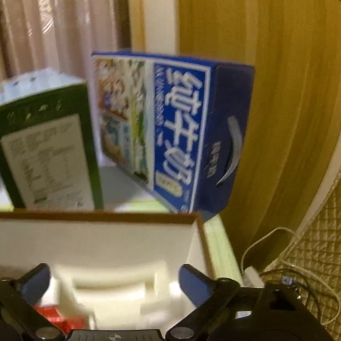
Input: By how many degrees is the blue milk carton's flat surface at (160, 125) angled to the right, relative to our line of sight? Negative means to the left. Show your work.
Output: Normal (right, down, forward): [-0.75, 0.30, -0.58]
Result: -52
